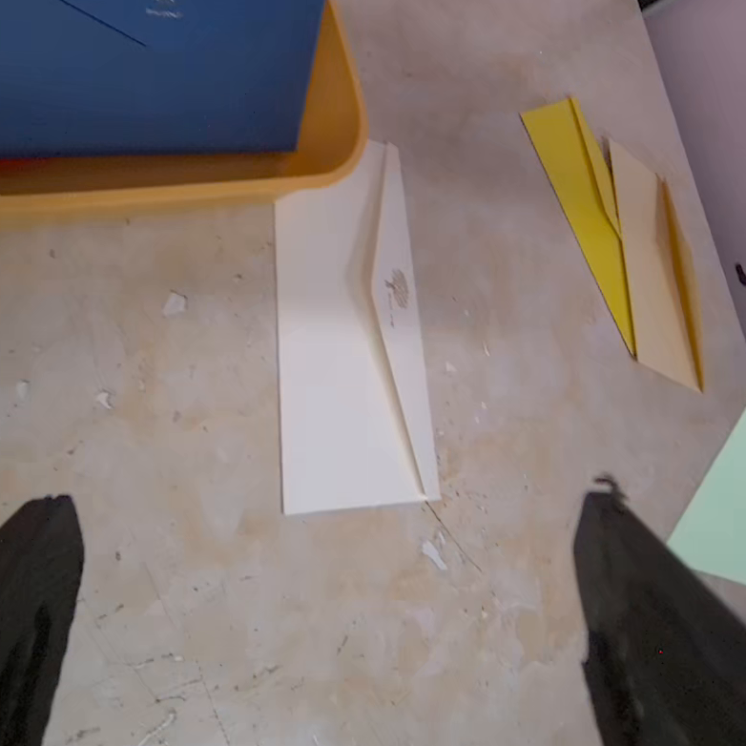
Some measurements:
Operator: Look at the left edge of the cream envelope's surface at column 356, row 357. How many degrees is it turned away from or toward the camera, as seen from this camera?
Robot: toward by 39 deg
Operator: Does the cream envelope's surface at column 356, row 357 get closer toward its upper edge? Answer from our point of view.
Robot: nope
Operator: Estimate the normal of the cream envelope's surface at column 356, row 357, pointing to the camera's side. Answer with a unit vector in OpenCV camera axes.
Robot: (0.63, -0.16, -0.76)
